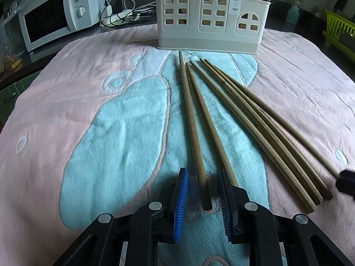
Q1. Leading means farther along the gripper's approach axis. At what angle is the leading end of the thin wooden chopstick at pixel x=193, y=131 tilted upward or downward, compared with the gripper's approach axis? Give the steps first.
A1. Ends: upper x=180, y=51; lower x=208, y=210
Axis, lower to upper (right, down, forward): (-0.08, -0.79, 0.60)
Fingers: (0.14, -0.27, 0.95)
Result: 37° up

